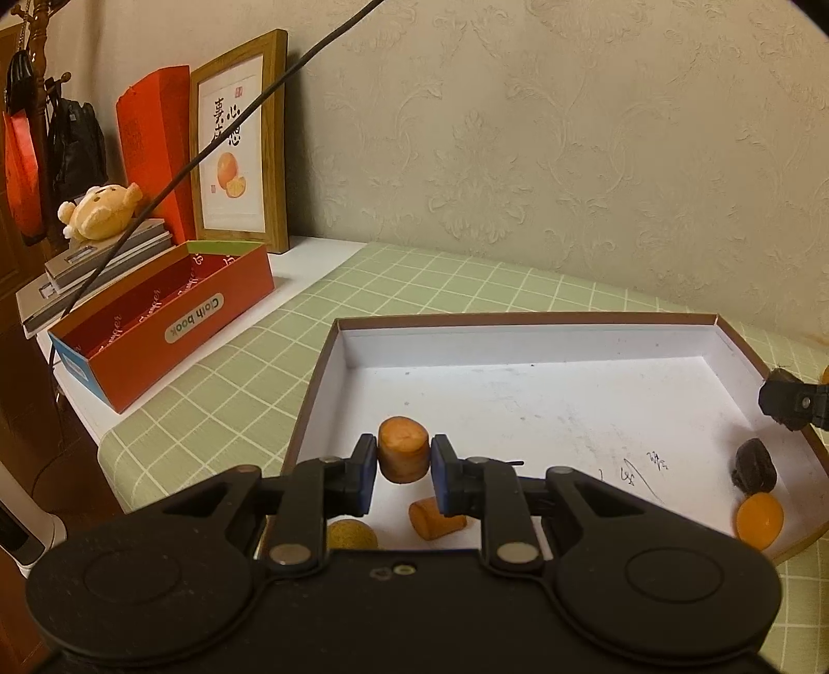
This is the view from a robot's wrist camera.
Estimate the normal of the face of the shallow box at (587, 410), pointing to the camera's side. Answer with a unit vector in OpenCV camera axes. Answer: [-0.05, -0.83, -0.56]
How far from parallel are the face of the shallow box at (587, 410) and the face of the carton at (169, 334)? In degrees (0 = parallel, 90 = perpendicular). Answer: 89 degrees
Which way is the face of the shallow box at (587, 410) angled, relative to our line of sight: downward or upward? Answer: up
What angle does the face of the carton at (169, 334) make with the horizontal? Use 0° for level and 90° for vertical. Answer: 89 degrees
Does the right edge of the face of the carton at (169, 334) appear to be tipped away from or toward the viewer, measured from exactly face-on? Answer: away
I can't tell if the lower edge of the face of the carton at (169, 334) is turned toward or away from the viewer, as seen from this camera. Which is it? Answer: away
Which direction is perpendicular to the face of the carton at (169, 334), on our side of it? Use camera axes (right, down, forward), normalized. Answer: [0.91, 0.17, -0.37]
